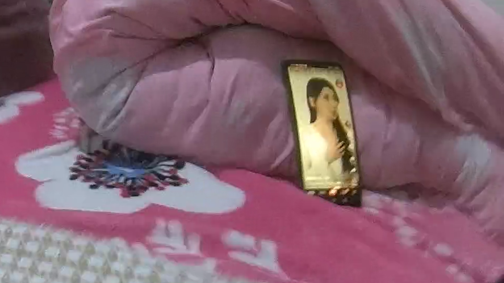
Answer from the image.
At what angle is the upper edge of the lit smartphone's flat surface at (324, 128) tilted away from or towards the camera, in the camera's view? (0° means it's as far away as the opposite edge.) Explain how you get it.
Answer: Normal (right, down, forward): x=0.18, y=-0.10, z=-0.98
Result: away by 8°
